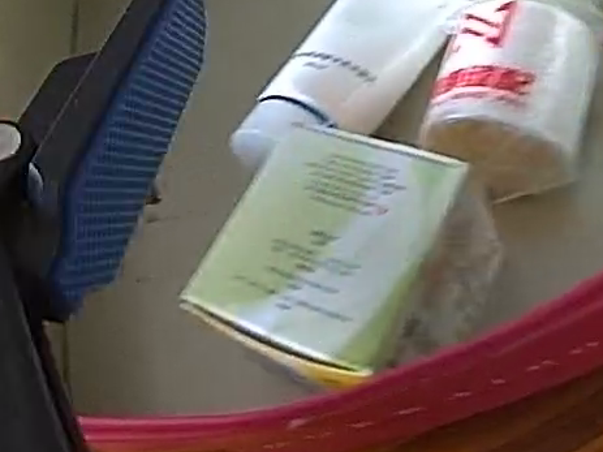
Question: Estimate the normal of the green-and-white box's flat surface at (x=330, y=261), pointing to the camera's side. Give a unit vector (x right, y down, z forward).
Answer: (-0.35, -0.45, -0.82)

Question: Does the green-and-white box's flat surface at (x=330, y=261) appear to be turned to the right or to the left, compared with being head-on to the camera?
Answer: left

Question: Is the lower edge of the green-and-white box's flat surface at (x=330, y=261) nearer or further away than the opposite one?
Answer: nearer

